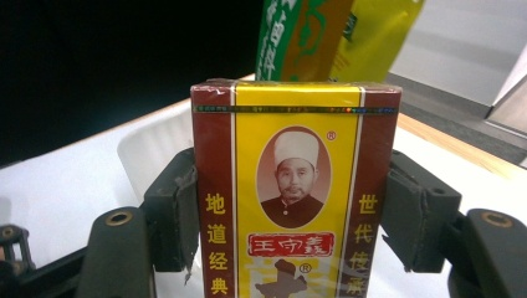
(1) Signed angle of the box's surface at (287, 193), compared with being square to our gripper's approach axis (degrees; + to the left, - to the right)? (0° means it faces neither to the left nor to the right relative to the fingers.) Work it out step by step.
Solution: Normal (right, down, forward): [0.01, 0.29, -0.96]
Fingers: [-0.01, -0.31, 0.95]
Result: 0
